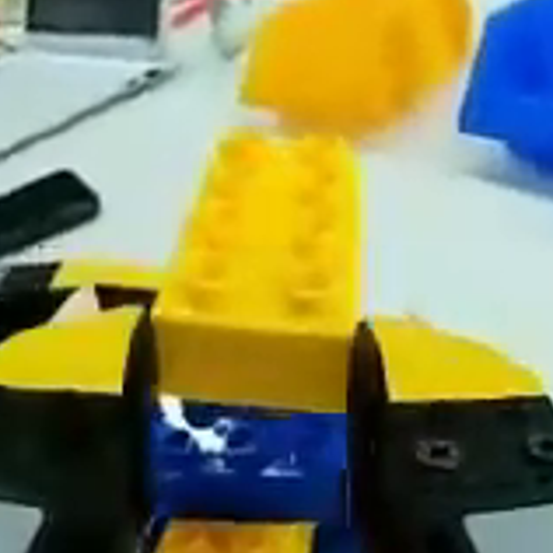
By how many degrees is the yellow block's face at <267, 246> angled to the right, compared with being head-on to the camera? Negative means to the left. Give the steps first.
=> Normal (right, down, forward): [0.04, -0.75, -0.66]
Result: 3
